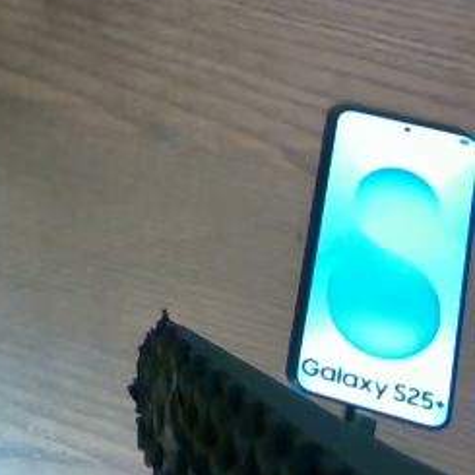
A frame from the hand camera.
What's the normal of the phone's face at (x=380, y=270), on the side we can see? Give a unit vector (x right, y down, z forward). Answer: [0.39, -0.05, -0.92]
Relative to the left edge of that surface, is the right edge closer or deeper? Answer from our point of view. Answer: Deeper.
